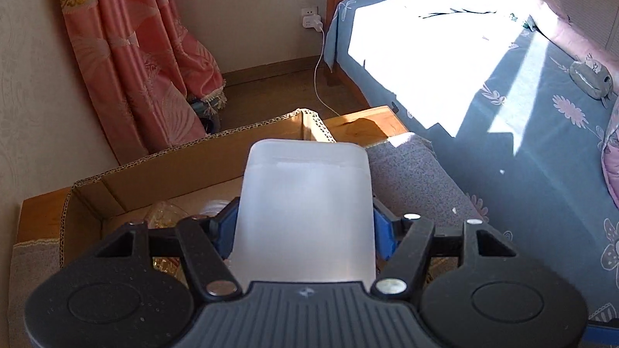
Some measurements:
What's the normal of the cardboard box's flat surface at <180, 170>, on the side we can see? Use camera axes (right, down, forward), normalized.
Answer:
x=0.44, y=0.68, z=-0.59
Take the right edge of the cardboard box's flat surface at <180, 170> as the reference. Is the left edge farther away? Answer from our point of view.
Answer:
No
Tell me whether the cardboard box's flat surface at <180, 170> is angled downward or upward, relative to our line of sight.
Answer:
Downward
